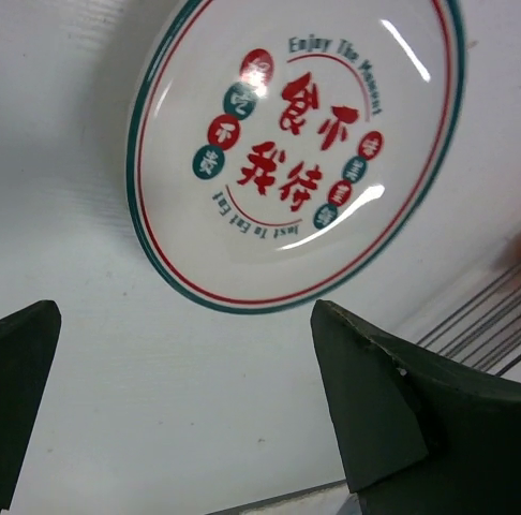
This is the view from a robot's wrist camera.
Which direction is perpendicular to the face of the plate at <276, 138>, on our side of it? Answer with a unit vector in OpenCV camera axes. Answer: (0.49, 0.49, -0.72)
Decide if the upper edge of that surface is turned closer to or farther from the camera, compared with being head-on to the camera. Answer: closer
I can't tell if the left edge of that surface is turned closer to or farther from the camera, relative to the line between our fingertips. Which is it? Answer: closer
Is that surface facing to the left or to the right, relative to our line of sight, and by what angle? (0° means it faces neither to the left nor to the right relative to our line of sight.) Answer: right by 33°
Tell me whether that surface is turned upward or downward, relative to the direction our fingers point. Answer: up
